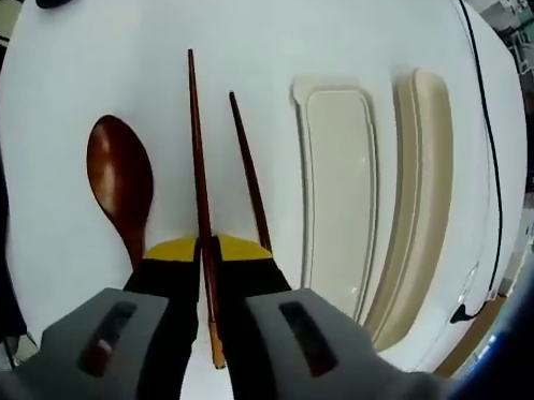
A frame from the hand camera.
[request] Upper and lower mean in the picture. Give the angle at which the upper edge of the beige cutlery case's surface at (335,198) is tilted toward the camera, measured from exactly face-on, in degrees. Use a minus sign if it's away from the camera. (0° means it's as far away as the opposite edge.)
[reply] 11
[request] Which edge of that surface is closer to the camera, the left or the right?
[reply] The left edge
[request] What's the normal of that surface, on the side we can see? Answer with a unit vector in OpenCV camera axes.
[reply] x=0.21, y=0.17, z=-0.96
